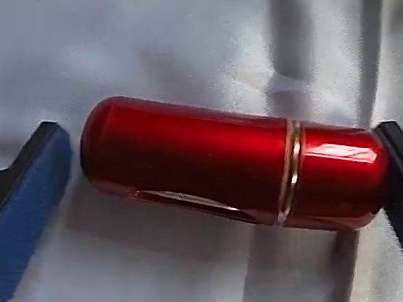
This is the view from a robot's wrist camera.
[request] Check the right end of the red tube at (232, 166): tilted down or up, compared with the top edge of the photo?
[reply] Down.
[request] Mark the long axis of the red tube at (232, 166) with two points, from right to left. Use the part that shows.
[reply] (385, 183) and (82, 136)
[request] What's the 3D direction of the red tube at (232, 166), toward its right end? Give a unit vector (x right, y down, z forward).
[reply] [0.98, 0.17, -0.09]
